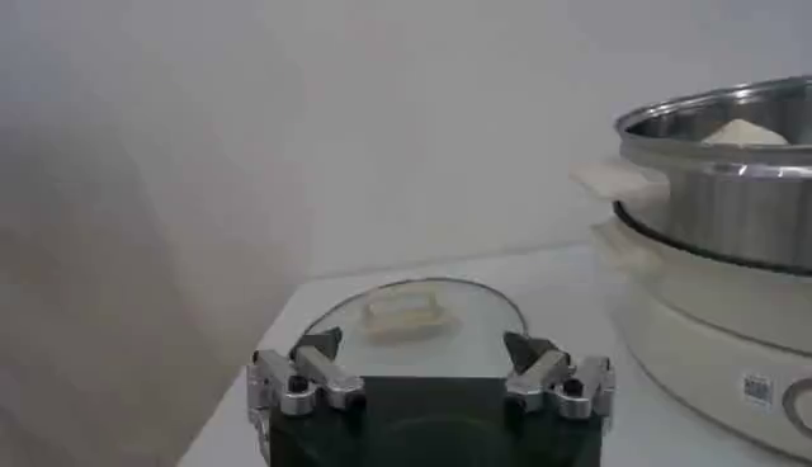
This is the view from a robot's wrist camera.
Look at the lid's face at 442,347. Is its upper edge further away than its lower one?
Yes
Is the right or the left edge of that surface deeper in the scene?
Left
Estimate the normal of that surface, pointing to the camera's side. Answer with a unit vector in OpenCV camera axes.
x=-0.20, y=-0.91, z=-0.37
